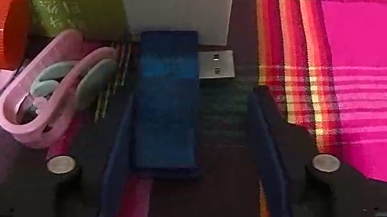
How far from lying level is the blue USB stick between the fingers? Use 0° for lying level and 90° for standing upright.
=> 0°.
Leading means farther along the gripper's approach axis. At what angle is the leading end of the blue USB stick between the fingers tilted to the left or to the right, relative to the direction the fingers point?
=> To the right by 2°.
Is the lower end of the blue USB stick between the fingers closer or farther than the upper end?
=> Closer.
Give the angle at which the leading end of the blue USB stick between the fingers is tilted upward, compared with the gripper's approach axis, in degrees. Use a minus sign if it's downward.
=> 36
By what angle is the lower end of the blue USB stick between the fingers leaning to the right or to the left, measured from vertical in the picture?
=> To the left by 4°.
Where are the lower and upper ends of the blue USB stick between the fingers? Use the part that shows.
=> (161,178) and (172,30)
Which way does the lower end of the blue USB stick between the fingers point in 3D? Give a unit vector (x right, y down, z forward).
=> x=-0.03, y=0.92, z=-0.39
